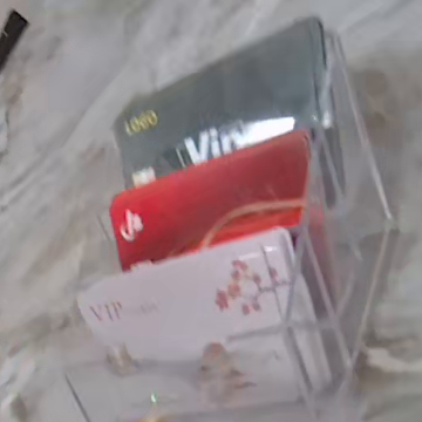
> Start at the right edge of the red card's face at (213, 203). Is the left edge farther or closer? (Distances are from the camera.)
Farther.
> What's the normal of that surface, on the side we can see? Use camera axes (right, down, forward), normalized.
x=-0.58, y=-0.09, z=-0.81
